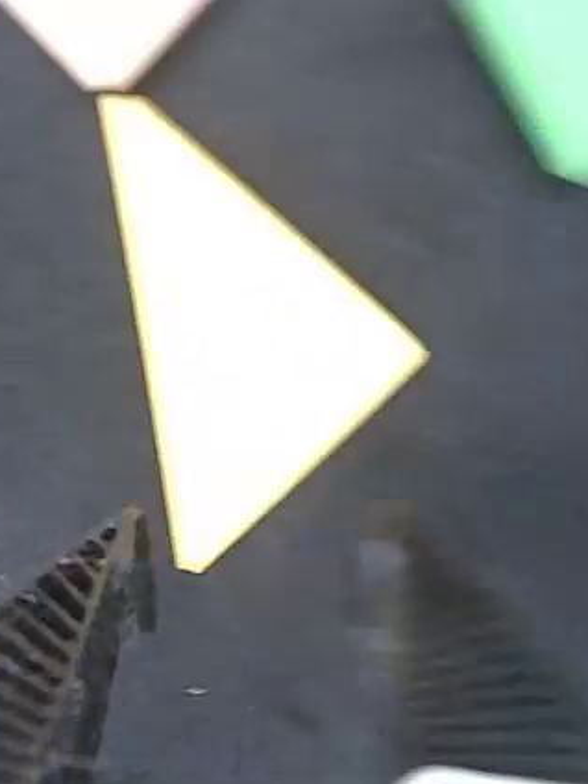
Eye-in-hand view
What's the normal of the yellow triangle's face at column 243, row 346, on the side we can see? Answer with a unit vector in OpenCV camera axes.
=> x=0.12, y=0.39, z=-0.91
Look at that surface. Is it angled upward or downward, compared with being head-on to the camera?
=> down
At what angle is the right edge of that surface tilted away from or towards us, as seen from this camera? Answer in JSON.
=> {"direction": "away", "degrees": 4}
